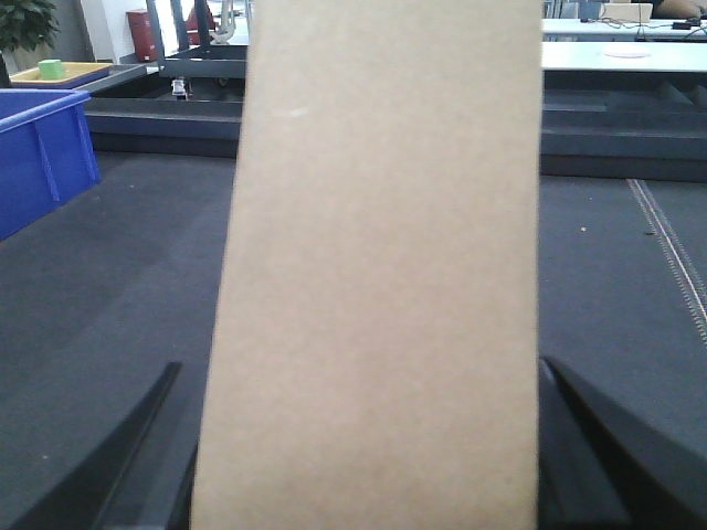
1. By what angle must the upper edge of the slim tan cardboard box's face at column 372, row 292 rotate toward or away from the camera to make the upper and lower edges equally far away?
turn it 2 deg toward the camera
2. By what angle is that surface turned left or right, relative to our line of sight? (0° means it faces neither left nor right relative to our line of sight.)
1 deg left
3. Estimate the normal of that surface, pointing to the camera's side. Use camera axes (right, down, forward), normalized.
[-0.05, -0.08, -1.00]
